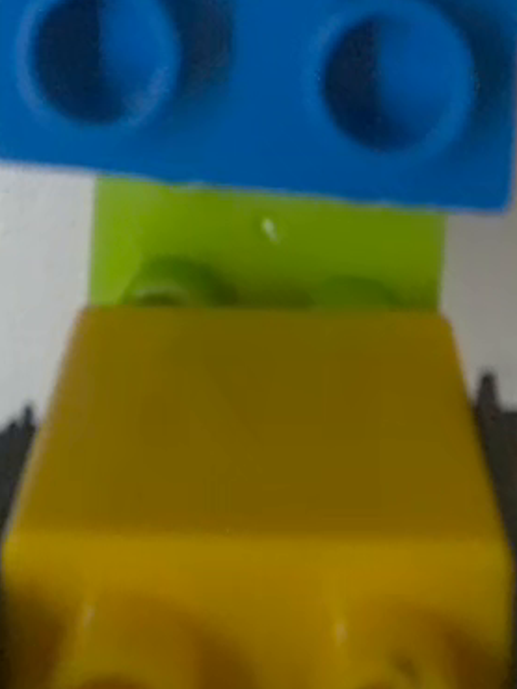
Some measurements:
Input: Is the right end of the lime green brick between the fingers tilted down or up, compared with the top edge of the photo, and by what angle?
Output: down by 2°
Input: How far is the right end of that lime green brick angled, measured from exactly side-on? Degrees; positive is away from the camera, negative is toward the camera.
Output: 3
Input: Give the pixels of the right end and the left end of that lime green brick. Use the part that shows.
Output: (446, 263) and (90, 249)
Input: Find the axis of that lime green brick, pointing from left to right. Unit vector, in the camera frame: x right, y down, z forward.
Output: [1.00, 0.03, 0.05]
